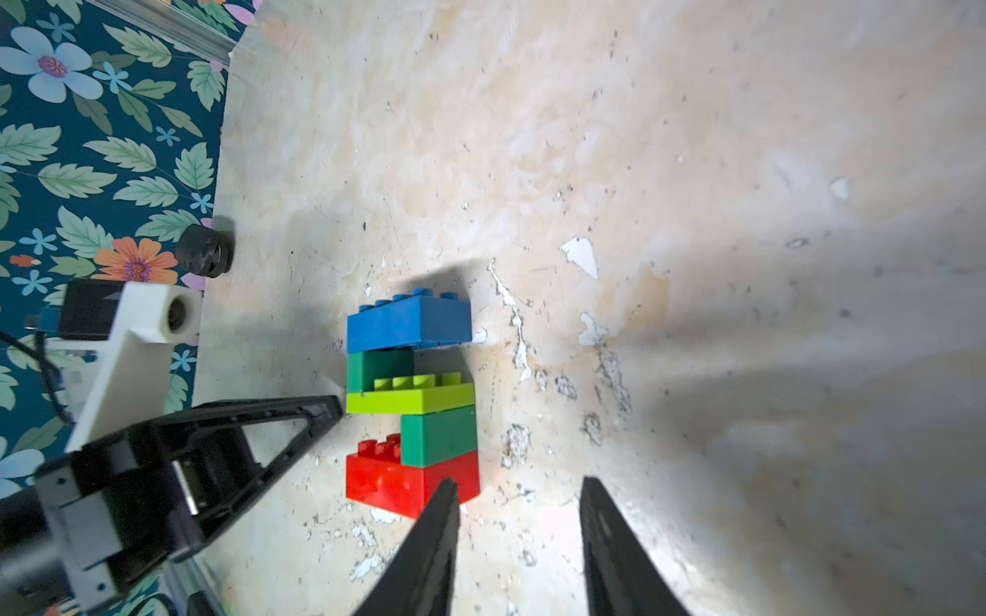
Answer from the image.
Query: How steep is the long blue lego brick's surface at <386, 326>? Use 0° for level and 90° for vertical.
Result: 2 degrees
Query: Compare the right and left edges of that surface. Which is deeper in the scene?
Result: the left edge
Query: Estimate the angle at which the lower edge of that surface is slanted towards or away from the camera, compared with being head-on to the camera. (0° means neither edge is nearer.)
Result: towards the camera by 4 degrees
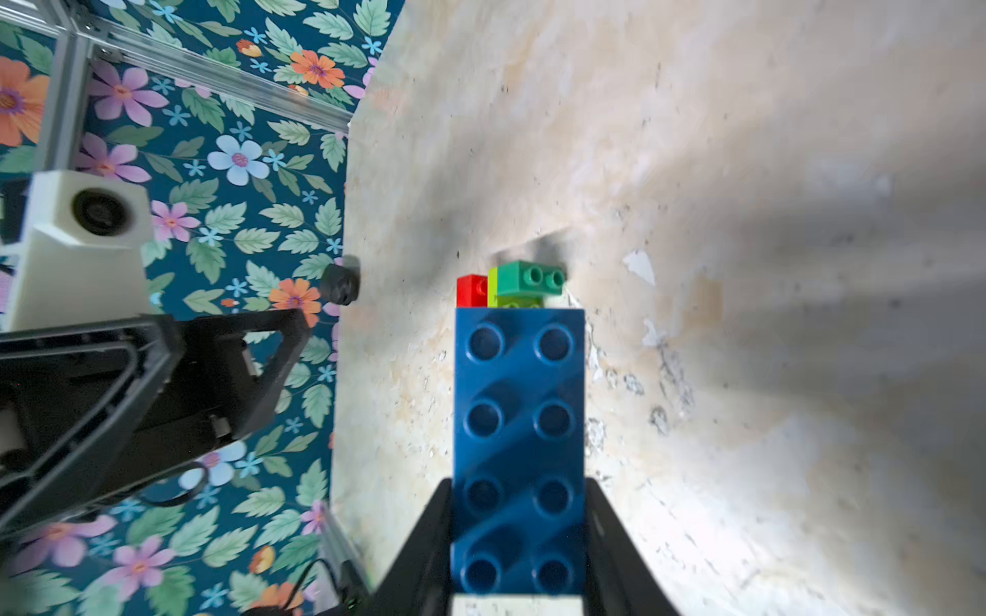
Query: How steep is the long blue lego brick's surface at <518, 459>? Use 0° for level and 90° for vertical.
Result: 52 degrees
